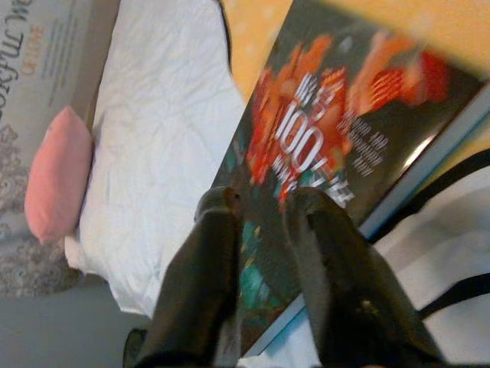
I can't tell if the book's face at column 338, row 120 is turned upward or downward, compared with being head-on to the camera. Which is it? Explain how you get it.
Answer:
Normal (right, down, forward): (-0.87, -0.13, -0.47)
Result: Up
